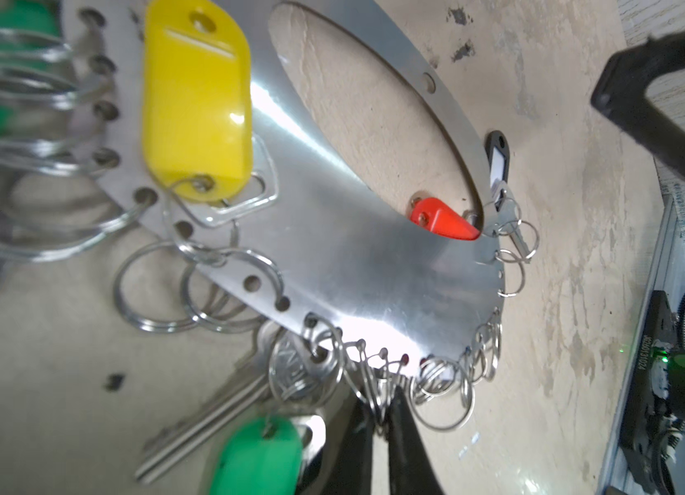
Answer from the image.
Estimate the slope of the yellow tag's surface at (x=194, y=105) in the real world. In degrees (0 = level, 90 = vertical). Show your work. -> Normal (right, down, forward): (0.41, -0.10, -0.90)
Up: (0.46, -0.06, -0.89)
Result: 4 degrees
